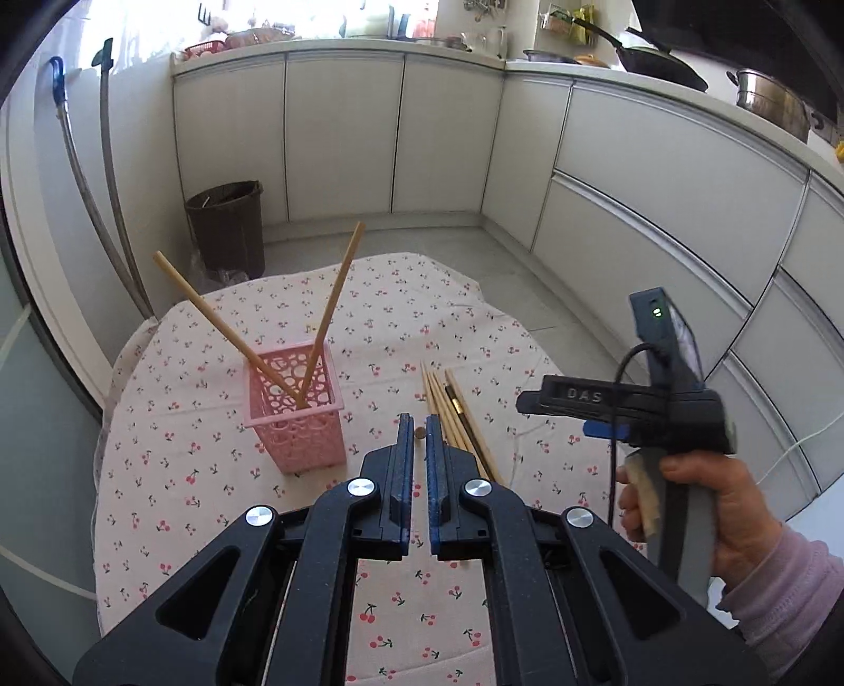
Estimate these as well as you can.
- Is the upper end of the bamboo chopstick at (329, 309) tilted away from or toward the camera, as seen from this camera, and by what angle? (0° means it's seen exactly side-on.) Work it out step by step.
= Ends: upper (362, 222); lower (302, 397)
Axis, lower to upper (right, down, forward): (0.35, -0.94, -0.07)
Result: toward by 4°
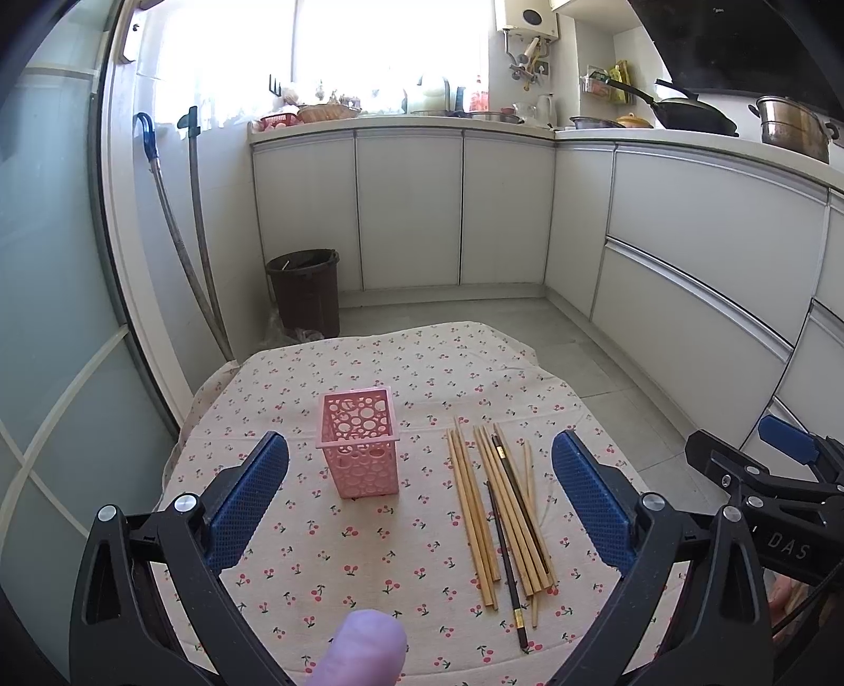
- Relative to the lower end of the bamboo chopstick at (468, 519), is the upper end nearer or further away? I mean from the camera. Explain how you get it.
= Ends: upper (447, 430); lower (488, 605)
Axis, lower to upper (right, down, forward): (-0.11, -0.51, 0.85)
Result: further away
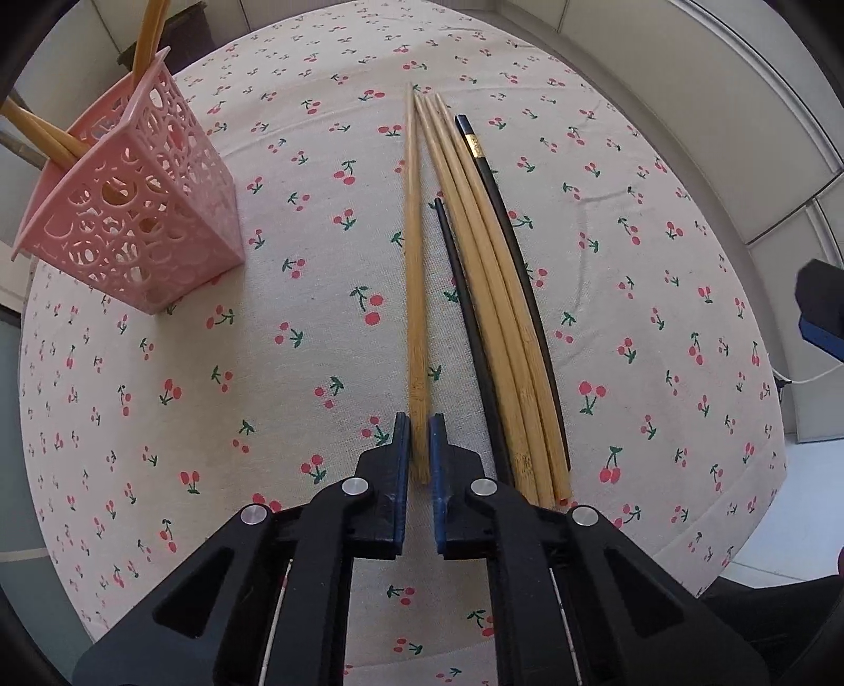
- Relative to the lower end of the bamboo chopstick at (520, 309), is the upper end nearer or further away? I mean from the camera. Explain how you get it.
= Ends: upper (450, 124); lower (564, 501)
Axis, lower to upper (right, down, forward): (-0.21, -0.95, 0.23)
Result: further away
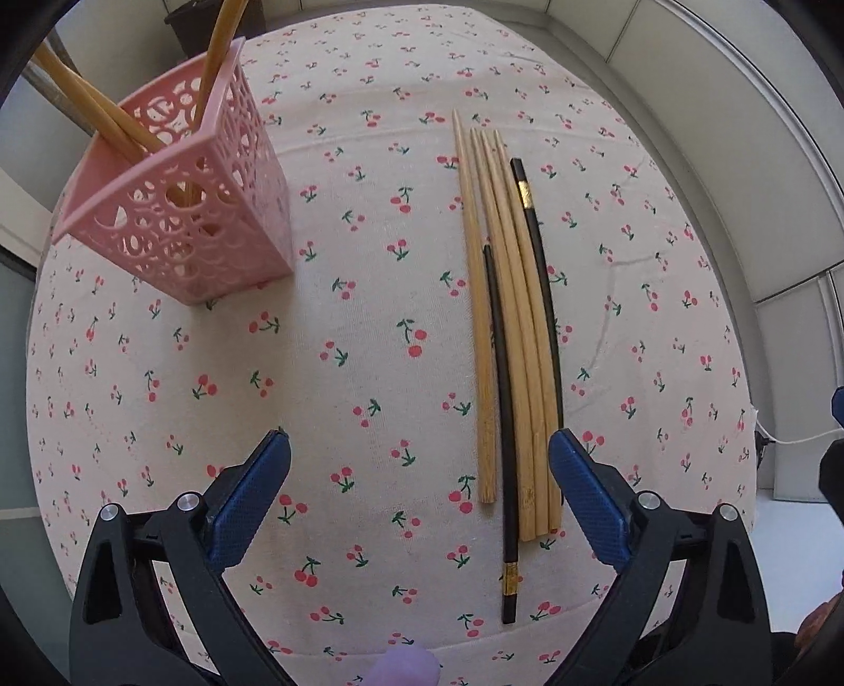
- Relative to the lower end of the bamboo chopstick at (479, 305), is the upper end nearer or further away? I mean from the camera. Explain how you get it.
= Ends: upper (456, 109); lower (487, 503)
Axis, lower to upper (right, down, forward): (-0.02, -0.98, 0.22)
Result: further away
